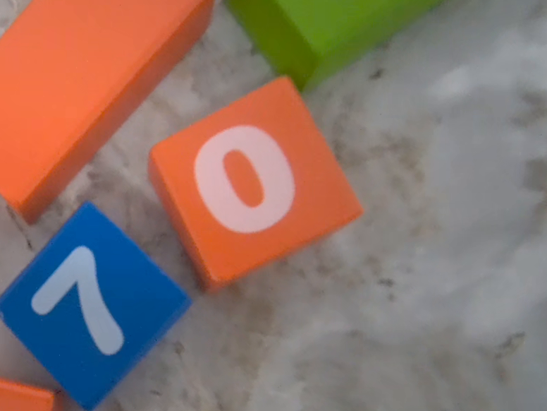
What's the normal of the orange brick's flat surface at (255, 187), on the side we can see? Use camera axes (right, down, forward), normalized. [0.24, -0.27, -0.93]
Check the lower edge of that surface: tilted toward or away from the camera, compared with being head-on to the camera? toward
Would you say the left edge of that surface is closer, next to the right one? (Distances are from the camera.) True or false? true
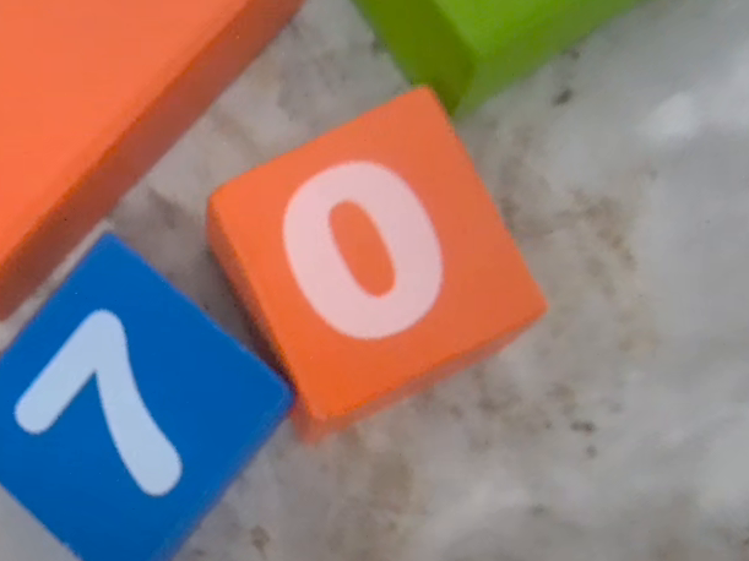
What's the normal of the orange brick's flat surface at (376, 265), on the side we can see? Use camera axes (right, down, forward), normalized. [0.19, -0.33, -0.93]
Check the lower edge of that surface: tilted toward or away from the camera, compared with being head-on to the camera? toward
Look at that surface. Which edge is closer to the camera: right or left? left
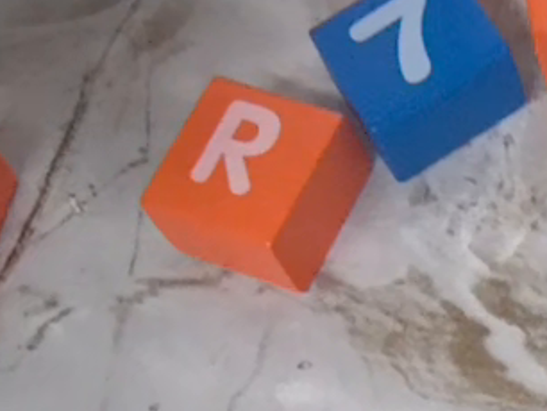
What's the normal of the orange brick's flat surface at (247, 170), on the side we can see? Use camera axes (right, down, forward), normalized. [-0.39, -0.57, -0.73]
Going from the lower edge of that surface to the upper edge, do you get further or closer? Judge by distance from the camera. further
